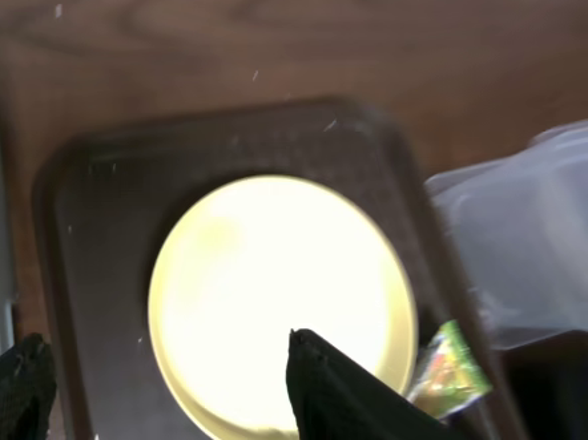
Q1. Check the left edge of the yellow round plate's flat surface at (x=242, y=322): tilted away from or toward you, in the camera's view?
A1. Toward

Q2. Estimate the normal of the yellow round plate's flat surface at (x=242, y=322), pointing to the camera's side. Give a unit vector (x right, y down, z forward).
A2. (0.41, -0.23, -0.88)

